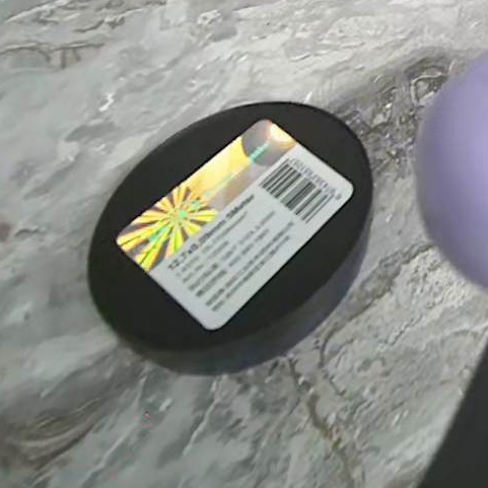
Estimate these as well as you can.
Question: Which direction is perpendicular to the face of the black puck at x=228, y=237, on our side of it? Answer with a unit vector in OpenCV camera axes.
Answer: (-0.20, -0.50, -0.84)

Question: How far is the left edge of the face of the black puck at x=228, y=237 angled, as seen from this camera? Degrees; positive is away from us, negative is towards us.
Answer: 14

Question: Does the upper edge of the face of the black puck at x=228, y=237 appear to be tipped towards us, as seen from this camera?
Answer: No.

